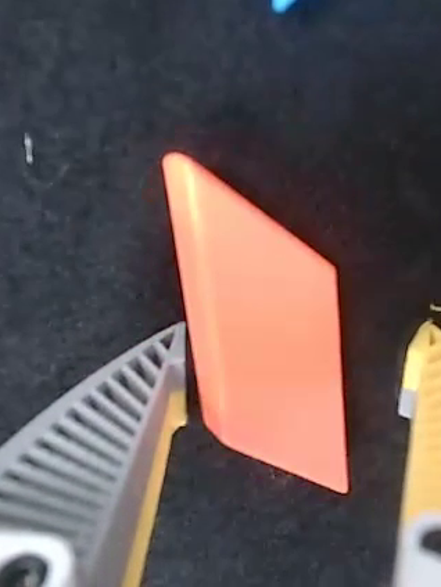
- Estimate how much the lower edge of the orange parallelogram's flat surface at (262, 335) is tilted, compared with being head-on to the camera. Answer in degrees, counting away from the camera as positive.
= 35
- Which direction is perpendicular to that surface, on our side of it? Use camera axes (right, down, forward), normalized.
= (0.04, 0.51, -0.86)
